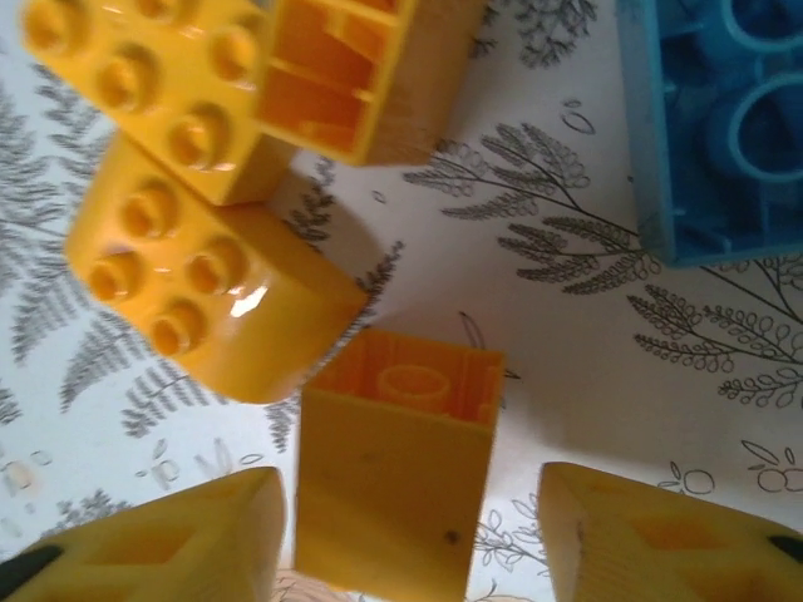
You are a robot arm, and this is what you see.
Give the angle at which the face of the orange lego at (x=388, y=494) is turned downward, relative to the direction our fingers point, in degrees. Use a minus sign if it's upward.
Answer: -10
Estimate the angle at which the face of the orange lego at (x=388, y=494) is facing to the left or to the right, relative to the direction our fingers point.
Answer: 15° left
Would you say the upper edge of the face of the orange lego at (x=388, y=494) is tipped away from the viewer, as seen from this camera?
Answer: no
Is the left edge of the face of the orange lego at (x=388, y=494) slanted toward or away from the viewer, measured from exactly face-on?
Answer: away
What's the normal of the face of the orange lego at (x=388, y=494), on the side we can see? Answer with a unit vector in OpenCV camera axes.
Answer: x=-0.25, y=0.25, z=-0.94
